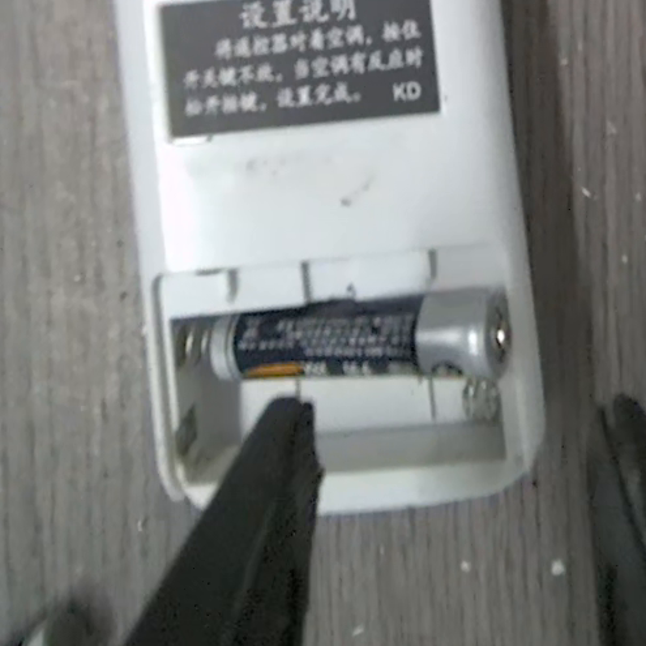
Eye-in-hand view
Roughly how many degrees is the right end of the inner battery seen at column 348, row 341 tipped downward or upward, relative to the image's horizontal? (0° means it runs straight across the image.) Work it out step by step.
Ends: right column 509, row 330; left column 177, row 351
Result: 4° up.
